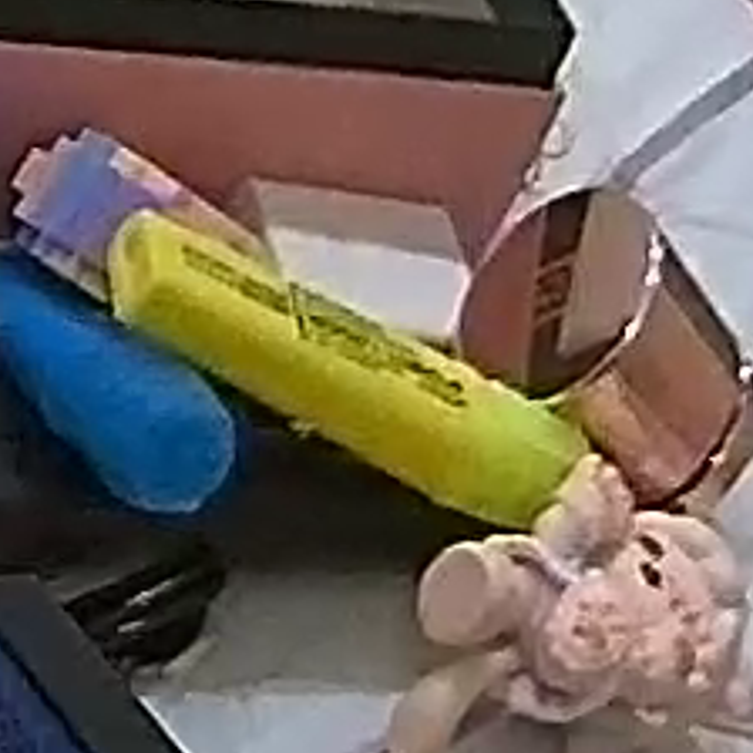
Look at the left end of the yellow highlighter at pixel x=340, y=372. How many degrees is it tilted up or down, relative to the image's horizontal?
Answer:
up by 27°
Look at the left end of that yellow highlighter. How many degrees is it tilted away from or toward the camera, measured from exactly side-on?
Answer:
toward the camera by 30°
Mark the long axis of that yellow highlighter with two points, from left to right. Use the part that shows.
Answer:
x=105, y=254 and x=571, y=491
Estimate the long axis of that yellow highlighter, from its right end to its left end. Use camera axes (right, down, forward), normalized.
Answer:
[-0.77, -0.38, -0.51]
